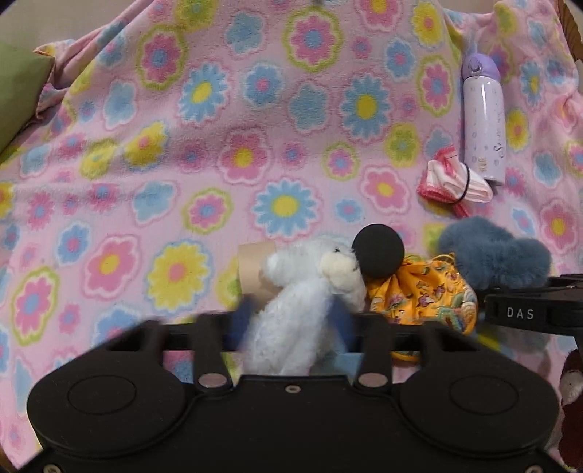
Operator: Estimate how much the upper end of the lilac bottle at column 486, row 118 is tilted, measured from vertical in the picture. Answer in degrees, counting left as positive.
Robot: 4
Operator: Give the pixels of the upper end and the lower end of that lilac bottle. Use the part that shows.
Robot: column 477, row 53 and column 487, row 183
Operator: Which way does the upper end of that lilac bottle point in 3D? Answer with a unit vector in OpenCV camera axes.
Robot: (0.10, -0.99, -0.10)
